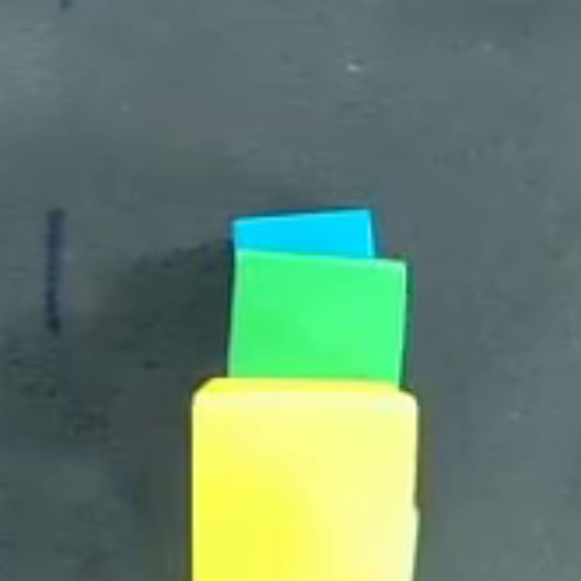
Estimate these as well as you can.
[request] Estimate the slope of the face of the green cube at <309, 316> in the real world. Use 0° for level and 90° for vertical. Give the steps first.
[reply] Normal (right, down, forward): [-0.05, -0.08, -1.00]
Up: [0.02, -0.08, -1.00]
Result: 4°
